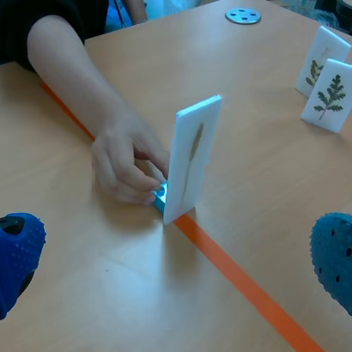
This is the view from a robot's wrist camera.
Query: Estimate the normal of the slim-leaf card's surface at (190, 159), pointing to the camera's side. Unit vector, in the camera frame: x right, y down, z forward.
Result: (0.65, 0.54, -0.53)
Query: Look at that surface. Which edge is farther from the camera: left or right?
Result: right
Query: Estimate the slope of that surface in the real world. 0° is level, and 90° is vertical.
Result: 86 degrees
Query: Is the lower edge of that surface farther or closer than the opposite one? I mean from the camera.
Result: farther
